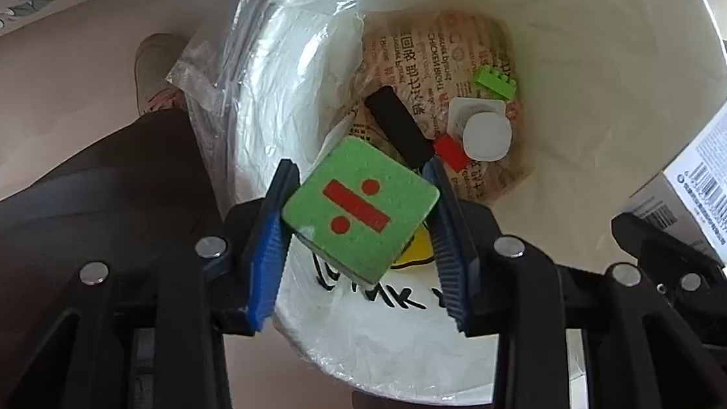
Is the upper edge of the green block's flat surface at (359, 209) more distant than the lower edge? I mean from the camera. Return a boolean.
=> True
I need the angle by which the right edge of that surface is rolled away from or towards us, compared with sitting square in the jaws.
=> 1° away from us
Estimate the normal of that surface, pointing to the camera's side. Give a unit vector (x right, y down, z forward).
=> (0.03, -0.24, -0.97)
